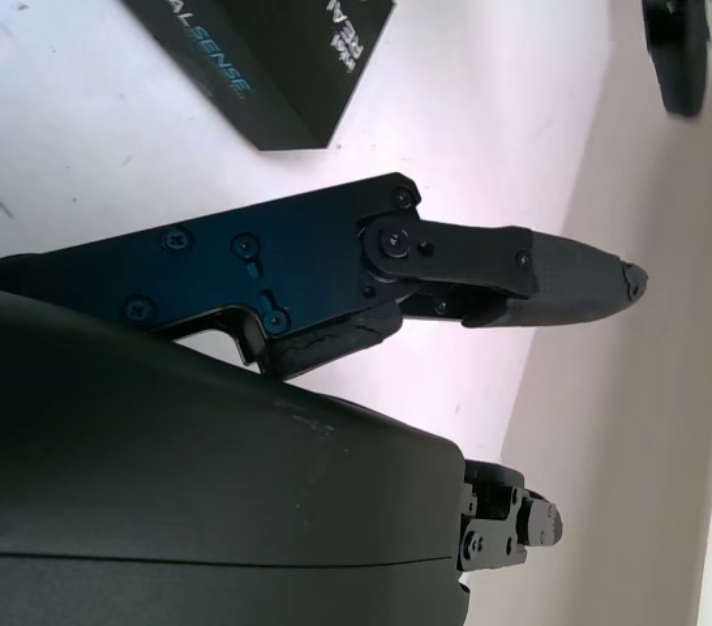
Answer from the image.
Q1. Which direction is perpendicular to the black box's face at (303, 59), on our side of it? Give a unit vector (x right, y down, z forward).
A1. x=0.83, y=0.14, z=-0.54

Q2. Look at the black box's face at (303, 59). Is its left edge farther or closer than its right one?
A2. Closer

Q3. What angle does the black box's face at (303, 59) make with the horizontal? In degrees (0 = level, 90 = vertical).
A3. 2°

